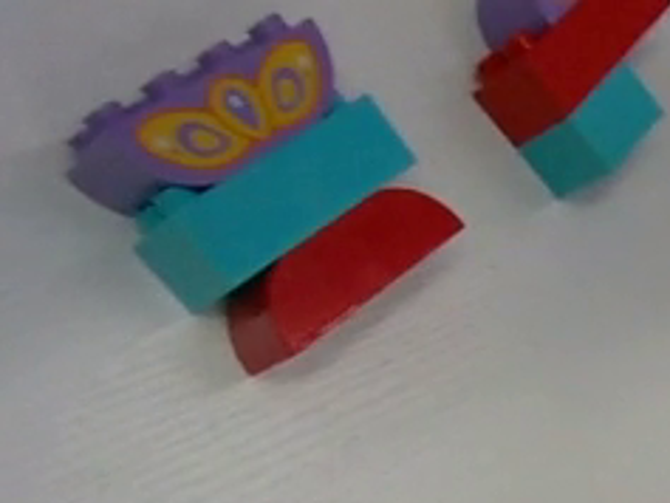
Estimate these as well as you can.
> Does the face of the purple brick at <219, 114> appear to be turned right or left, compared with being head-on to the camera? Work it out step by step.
Normal (right, down, forward): (0.36, -0.27, -0.89)
Result: right
